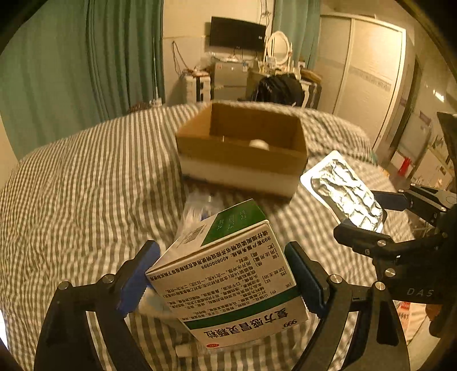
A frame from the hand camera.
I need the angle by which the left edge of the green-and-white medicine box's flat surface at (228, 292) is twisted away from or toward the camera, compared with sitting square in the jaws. away from the camera by 6 deg
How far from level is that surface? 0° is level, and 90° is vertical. 44 deg
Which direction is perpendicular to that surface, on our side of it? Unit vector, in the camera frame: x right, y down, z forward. [-0.04, 0.03, -1.00]
